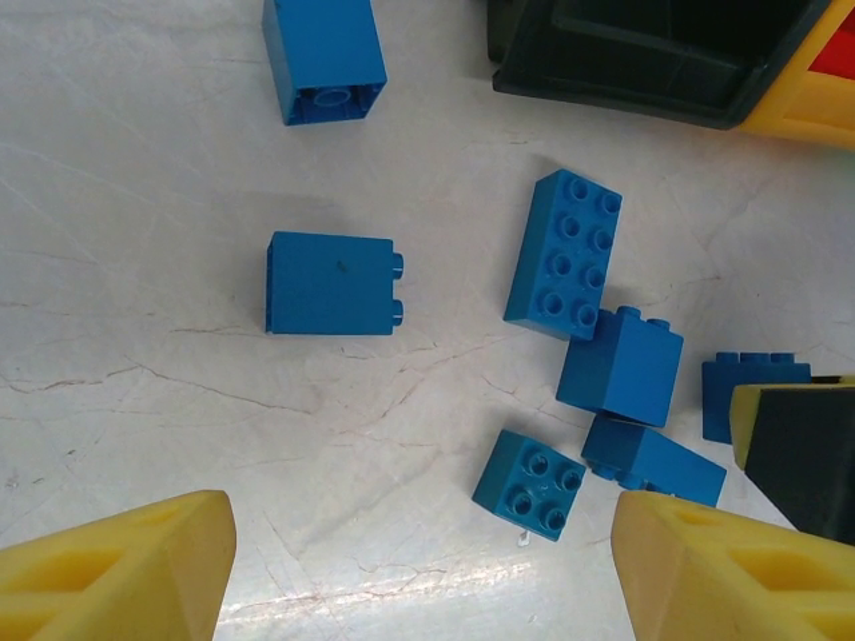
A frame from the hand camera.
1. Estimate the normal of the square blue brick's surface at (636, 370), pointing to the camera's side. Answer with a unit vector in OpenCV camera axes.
(0.34, -0.05, -0.94)
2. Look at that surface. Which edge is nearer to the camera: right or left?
left
